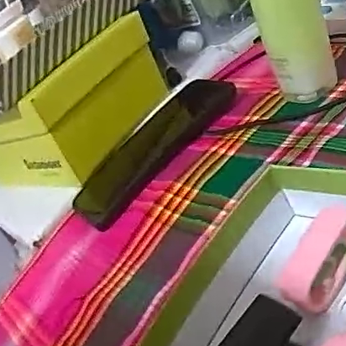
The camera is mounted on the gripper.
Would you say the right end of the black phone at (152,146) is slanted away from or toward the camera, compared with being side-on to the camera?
Away
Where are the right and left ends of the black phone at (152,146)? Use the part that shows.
(229,78) and (81,220)
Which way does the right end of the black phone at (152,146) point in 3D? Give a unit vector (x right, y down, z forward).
(0.74, -0.66, 0.16)
